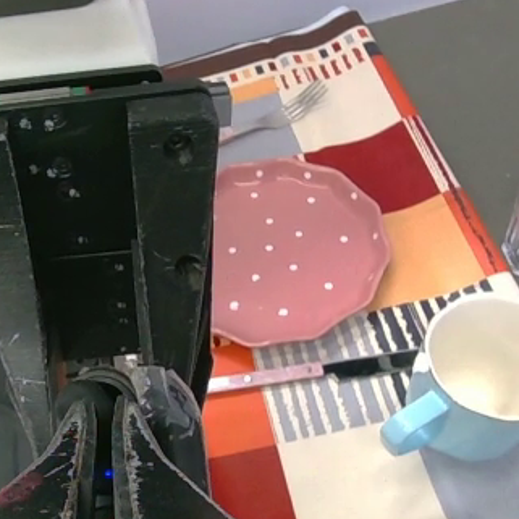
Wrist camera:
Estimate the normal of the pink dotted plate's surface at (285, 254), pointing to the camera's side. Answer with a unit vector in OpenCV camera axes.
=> x=-0.05, y=-0.58, z=-0.82
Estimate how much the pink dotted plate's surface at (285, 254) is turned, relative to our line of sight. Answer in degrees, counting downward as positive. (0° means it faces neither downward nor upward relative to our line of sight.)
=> -36
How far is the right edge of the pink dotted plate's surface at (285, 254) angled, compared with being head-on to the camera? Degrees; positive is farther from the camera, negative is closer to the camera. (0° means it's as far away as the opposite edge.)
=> -1
